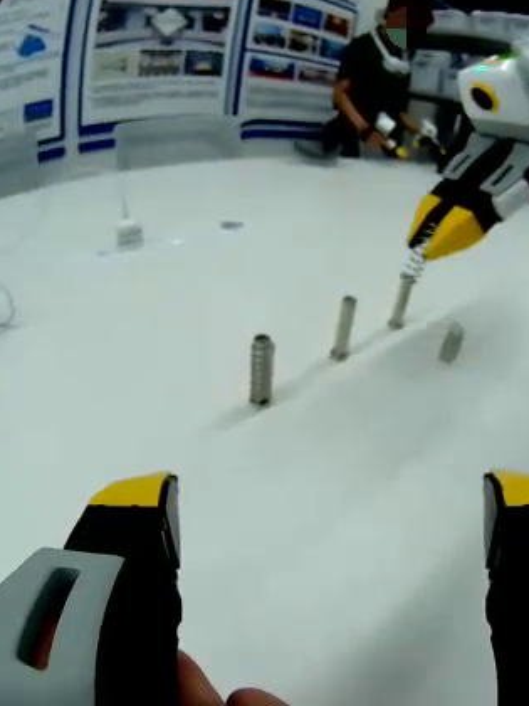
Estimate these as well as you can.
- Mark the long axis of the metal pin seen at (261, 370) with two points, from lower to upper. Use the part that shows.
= (260, 406) and (263, 335)
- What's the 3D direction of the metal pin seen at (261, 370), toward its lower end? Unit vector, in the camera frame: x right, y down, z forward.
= x=-0.04, y=0.78, z=0.63
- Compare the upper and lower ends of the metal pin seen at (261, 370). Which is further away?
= Lower.
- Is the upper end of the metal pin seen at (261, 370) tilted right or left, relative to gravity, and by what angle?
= 0°.
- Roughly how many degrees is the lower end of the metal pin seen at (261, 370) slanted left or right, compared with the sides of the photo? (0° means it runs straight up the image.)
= 2° left.
